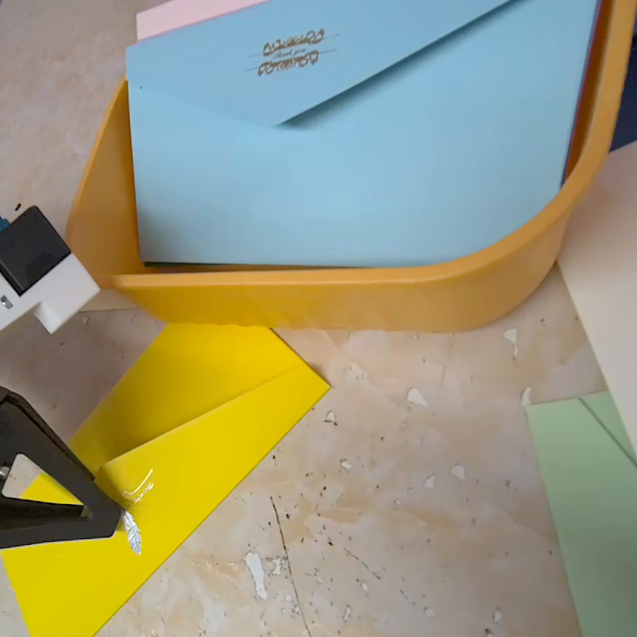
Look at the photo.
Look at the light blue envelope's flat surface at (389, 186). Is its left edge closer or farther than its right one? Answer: farther
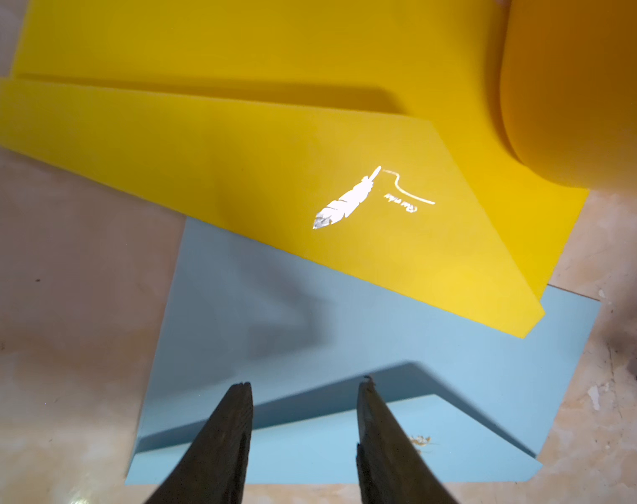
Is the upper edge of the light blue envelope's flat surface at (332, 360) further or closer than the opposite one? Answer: closer
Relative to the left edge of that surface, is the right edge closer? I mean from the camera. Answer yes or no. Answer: no
